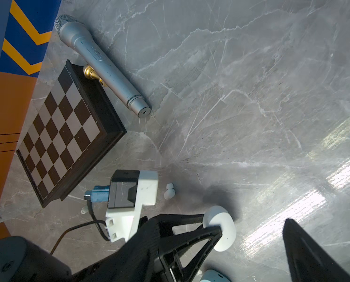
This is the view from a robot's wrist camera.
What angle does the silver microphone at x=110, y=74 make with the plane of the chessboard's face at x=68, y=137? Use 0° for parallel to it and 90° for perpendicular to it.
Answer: 3°
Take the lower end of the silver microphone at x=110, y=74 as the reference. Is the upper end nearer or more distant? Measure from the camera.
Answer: More distant
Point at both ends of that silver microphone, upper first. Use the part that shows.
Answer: x=59, y=14 and x=146, y=116
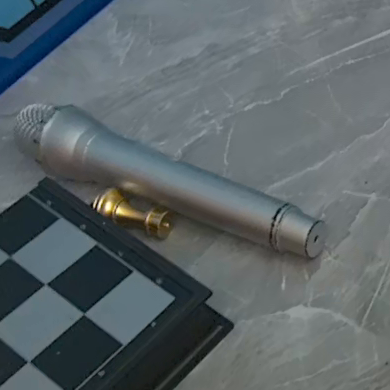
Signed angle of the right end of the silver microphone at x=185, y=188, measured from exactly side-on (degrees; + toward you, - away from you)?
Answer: 38
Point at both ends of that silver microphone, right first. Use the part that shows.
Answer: x=324, y=245 and x=15, y=119
